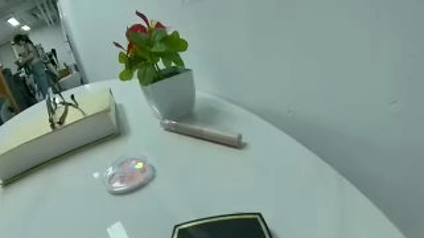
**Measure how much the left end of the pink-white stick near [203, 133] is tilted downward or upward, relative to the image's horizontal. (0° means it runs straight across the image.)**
13° up

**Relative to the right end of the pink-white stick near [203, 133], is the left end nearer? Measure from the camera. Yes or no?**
no

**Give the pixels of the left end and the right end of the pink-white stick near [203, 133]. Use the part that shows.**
[161, 124] and [244, 143]

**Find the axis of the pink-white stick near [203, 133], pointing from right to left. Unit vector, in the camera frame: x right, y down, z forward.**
[-0.84, -0.15, 0.52]

